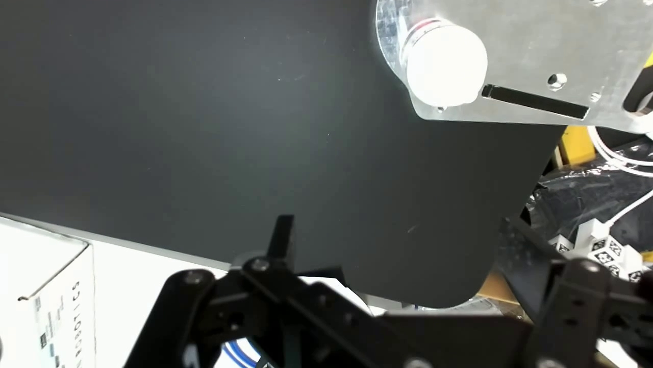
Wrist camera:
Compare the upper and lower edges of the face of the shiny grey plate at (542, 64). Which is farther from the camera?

Lower

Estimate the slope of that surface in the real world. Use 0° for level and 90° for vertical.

0°

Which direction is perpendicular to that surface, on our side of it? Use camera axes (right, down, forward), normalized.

[-0.11, 0.47, -0.88]

